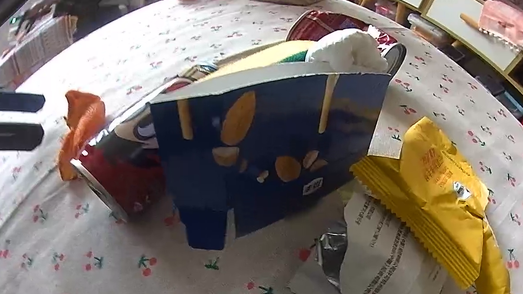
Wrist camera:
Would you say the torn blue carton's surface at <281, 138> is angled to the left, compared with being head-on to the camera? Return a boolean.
False

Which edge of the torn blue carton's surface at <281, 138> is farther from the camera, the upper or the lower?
Lower

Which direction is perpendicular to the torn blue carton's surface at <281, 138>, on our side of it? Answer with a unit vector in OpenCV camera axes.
(0.59, 0.40, -0.70)

